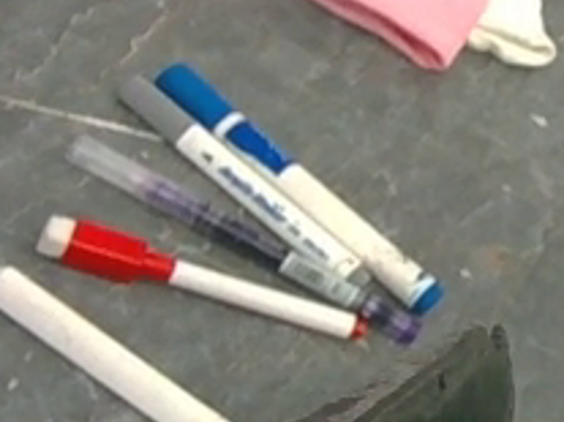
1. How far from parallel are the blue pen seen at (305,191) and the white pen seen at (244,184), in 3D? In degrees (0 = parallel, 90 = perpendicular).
1 deg
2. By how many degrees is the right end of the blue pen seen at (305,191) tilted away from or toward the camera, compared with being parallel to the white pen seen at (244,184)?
1 deg away
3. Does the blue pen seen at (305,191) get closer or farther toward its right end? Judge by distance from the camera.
Closer
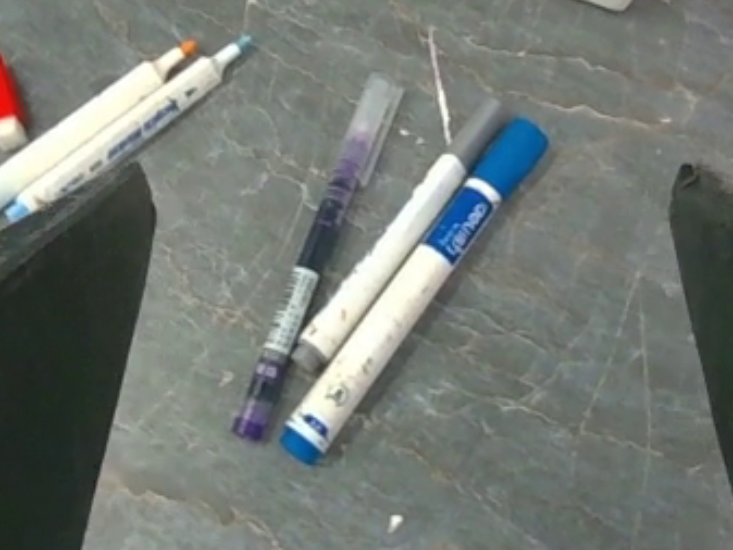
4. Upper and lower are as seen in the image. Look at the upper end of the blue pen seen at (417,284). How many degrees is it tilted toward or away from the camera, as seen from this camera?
17 deg away
